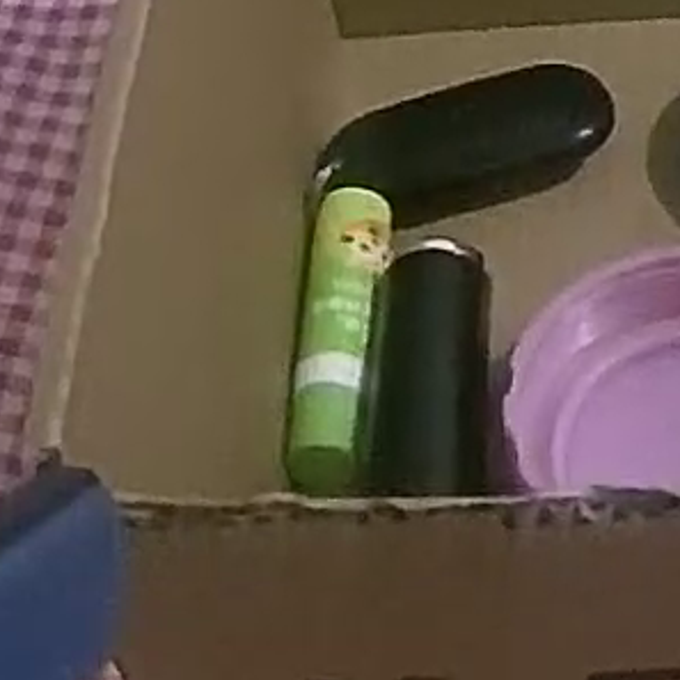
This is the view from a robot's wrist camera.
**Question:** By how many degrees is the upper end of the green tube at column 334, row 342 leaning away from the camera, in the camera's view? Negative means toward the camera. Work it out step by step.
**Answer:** Ends: upper column 354, row 186; lower column 317, row 497
Axis, lower to upper (right, down, forward): (0.09, -0.77, 0.63)
Result: 39

